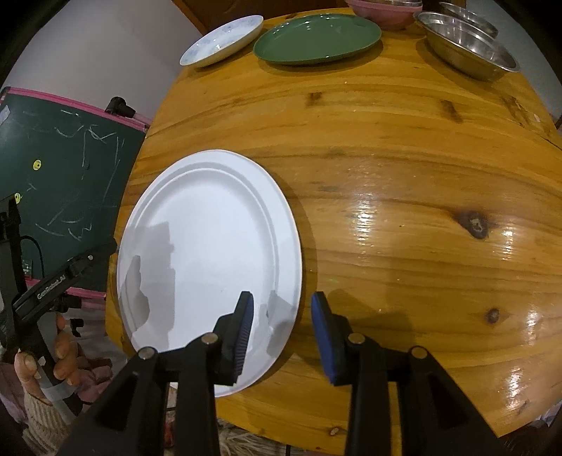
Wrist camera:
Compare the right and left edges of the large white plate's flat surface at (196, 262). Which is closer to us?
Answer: Right.
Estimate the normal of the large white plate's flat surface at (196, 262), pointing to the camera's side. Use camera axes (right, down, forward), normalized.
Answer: x=-0.34, y=-0.24, z=-0.91
